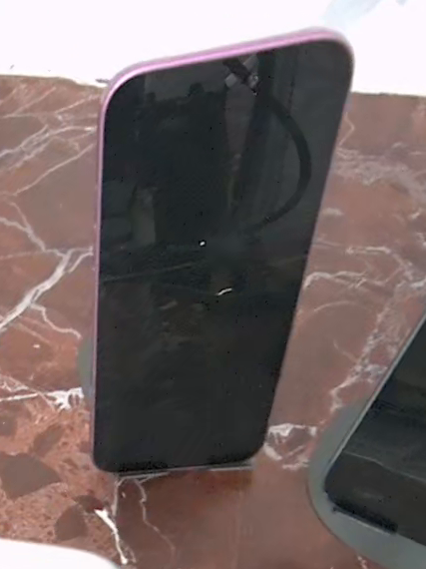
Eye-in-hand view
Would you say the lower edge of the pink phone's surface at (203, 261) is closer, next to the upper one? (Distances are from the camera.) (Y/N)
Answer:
N
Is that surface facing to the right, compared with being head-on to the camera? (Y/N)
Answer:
Y
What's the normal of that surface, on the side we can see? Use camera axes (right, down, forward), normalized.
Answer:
[0.23, 0.46, -0.86]
